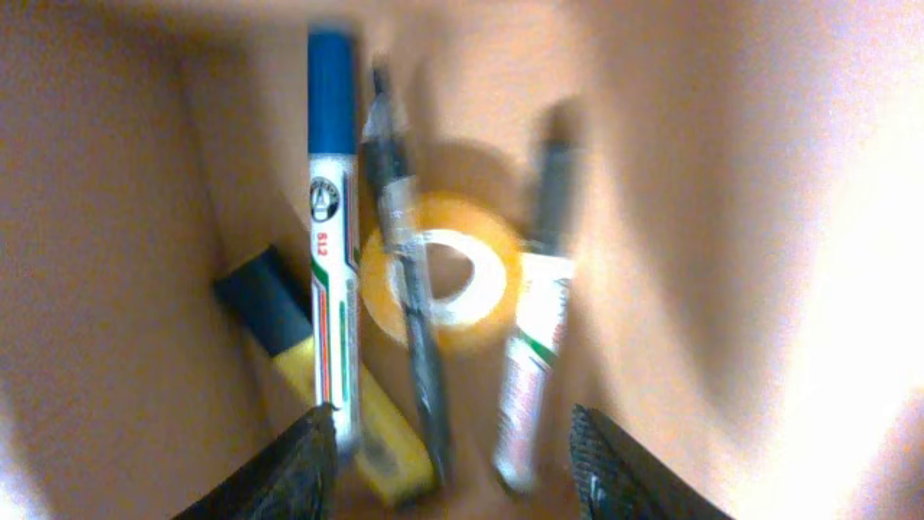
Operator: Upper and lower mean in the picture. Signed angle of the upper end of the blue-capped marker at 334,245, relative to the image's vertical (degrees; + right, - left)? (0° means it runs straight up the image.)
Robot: -1
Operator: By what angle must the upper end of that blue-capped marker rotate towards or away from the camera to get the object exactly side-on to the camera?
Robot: turn it 4 degrees away from the camera
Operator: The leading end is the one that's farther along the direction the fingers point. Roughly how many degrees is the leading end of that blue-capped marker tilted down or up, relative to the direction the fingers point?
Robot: 71 degrees up
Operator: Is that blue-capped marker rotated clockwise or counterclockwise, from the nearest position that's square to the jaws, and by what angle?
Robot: 0 degrees
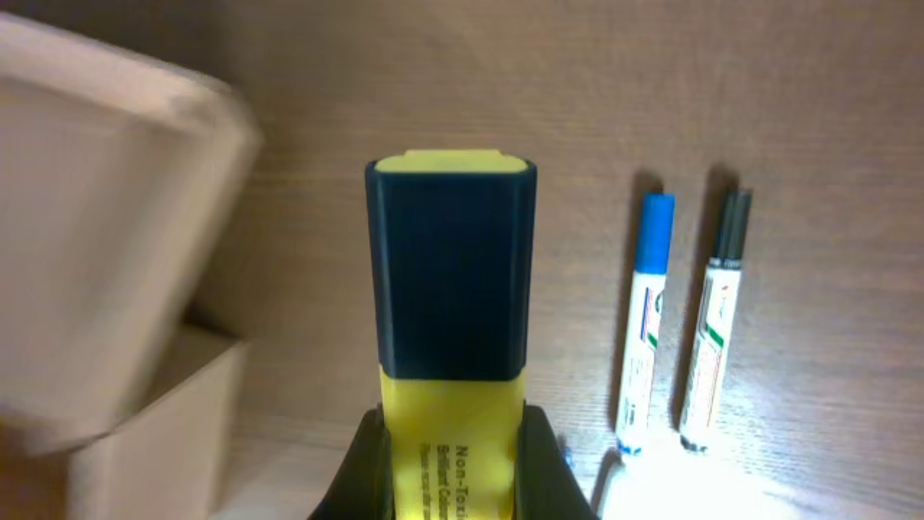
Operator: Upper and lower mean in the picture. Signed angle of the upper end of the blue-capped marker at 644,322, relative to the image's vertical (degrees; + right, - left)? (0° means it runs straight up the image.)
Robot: 8
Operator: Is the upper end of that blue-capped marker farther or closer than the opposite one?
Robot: closer
